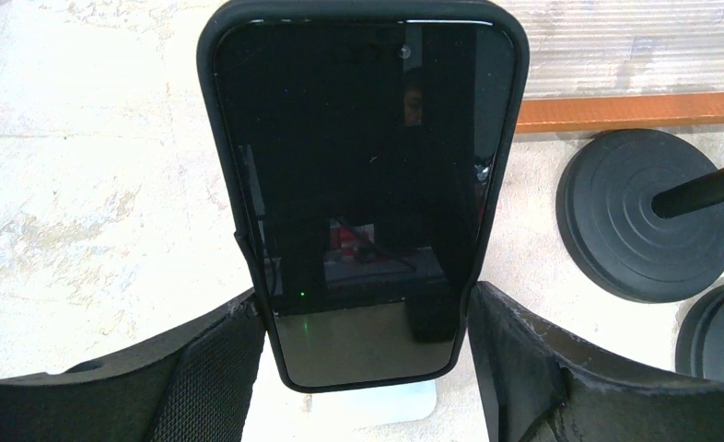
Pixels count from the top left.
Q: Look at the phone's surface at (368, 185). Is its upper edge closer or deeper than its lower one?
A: closer
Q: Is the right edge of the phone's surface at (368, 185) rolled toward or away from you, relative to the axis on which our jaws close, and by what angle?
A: away from me by 7°
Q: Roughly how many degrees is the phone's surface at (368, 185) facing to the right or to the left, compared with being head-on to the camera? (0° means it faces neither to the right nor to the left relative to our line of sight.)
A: to the right by 5°
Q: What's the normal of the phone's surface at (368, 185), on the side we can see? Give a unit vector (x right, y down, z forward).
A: [0.06, 0.58, -0.81]
